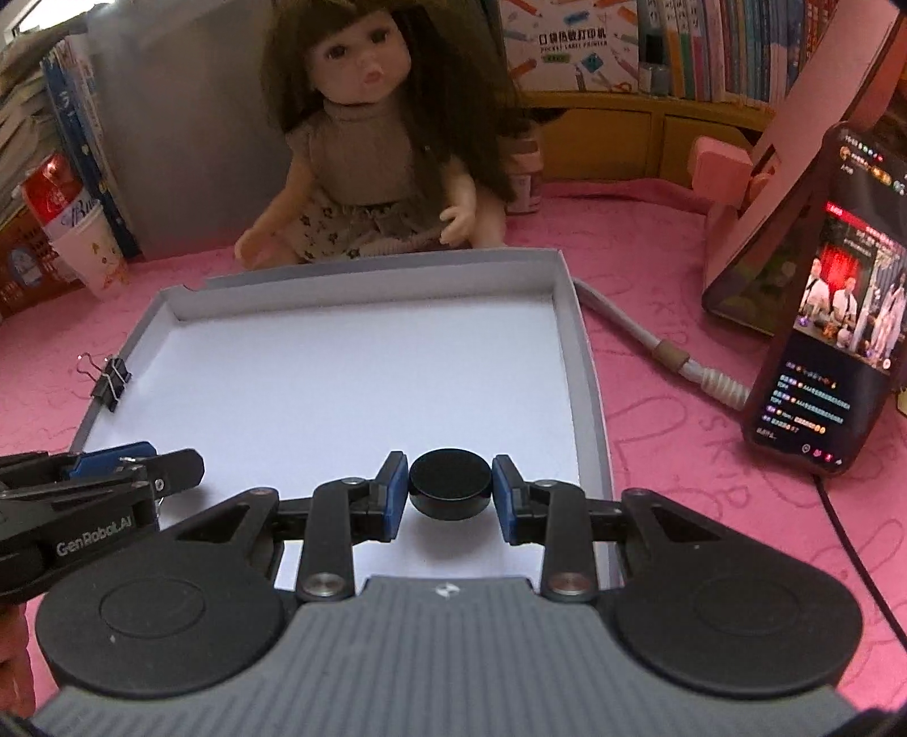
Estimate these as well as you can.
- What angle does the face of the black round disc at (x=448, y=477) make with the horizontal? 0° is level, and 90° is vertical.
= 18 degrees
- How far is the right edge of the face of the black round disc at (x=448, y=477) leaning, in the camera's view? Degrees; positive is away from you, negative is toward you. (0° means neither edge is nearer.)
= -3
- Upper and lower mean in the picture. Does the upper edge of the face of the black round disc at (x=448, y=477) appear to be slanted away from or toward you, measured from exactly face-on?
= away
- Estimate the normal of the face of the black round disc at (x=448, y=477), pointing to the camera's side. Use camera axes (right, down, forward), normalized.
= [-0.03, -0.84, -0.55]
